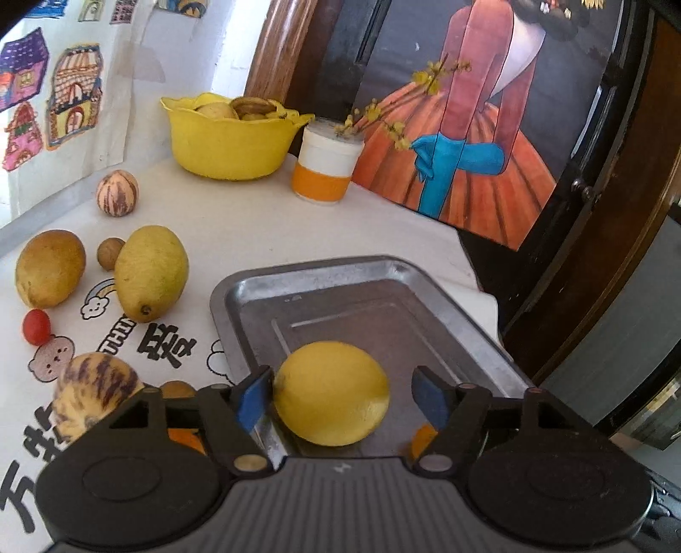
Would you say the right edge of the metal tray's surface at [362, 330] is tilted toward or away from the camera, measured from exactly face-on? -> away
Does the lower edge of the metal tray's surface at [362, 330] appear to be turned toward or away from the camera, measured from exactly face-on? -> toward
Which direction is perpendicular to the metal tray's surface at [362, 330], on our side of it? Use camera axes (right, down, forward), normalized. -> x=0.26, y=-0.77, z=-0.59
